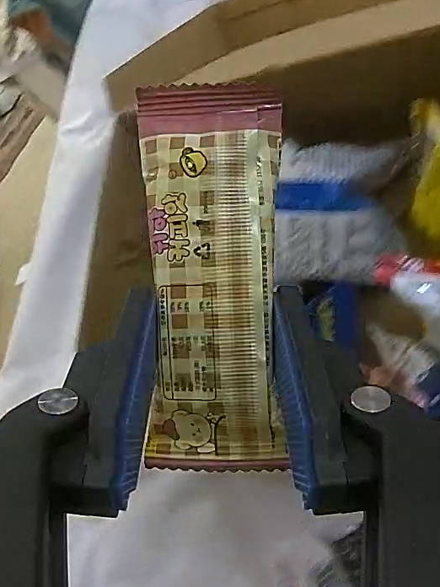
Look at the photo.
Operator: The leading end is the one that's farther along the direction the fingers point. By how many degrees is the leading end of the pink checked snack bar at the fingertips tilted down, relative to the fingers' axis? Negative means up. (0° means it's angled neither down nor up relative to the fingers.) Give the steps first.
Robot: Ends: upper (211, 84); lower (214, 471)
Axis, lower to upper (right, down, forward): [-0.01, -1.00, -0.02]
Fingers: [-0.01, -0.47, 0.88]
Result: -63
